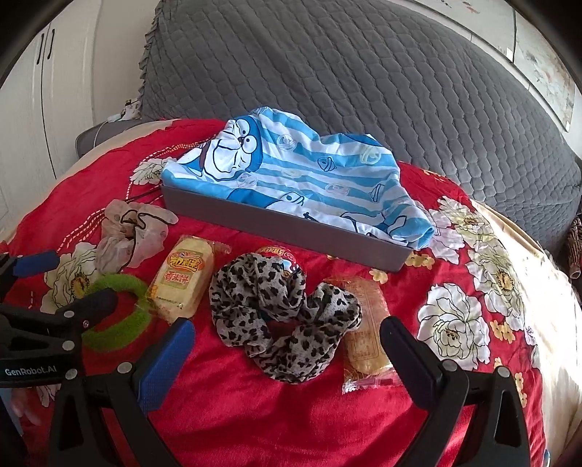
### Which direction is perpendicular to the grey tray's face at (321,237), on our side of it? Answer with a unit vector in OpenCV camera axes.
x=-0.27, y=0.57, z=-0.78

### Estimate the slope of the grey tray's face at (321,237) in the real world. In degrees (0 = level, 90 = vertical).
87 degrees.

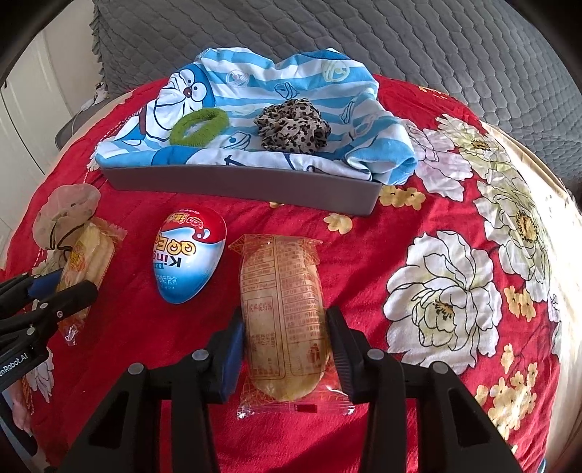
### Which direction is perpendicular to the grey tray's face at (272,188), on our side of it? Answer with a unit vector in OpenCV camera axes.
x=-0.23, y=0.81, z=-0.54

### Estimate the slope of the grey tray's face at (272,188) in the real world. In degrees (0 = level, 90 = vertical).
88 degrees.

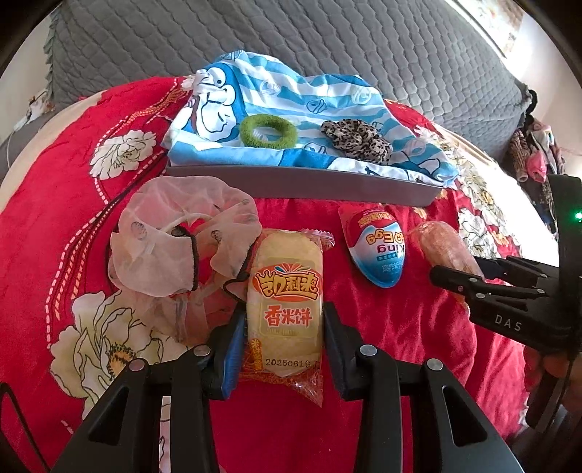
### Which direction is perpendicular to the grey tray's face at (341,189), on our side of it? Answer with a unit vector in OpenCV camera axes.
x=0.15, y=0.79, z=-0.59

